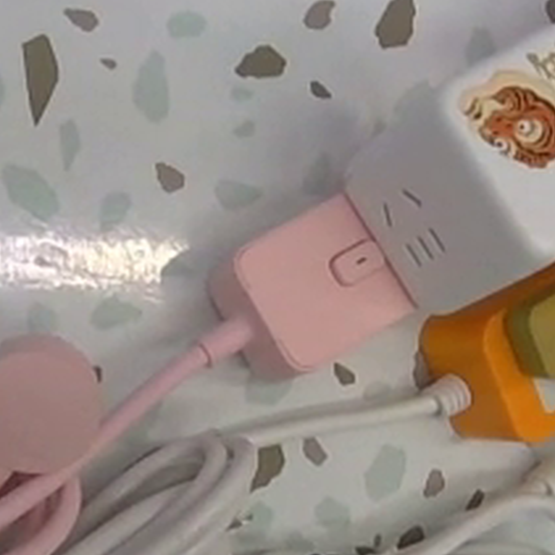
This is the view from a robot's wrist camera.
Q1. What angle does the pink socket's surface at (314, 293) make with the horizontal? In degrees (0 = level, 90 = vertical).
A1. 14 deg

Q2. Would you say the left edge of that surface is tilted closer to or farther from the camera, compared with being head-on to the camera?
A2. Closer to the camera

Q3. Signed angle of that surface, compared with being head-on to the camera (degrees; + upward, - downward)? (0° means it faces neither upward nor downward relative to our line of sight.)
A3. 15

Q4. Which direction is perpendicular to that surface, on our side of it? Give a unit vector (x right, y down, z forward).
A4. x=0.38, y=-0.26, z=-0.89

